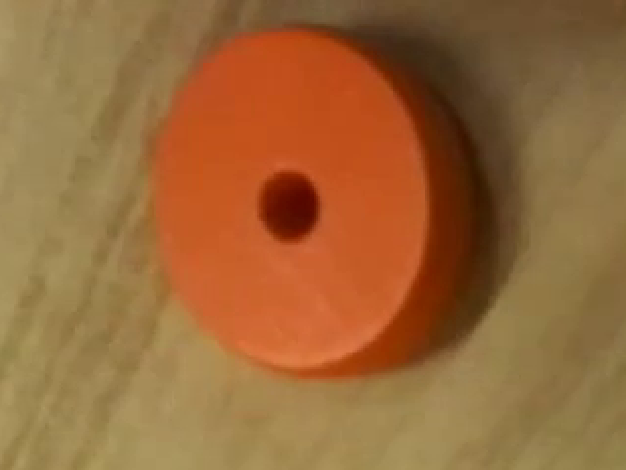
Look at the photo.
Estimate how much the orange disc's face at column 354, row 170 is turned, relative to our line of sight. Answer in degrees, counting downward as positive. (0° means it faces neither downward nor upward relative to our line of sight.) -6
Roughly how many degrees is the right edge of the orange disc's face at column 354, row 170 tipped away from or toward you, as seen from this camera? 31 deg toward
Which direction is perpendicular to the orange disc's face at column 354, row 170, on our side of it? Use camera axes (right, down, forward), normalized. x=-0.54, y=-0.06, z=-0.84
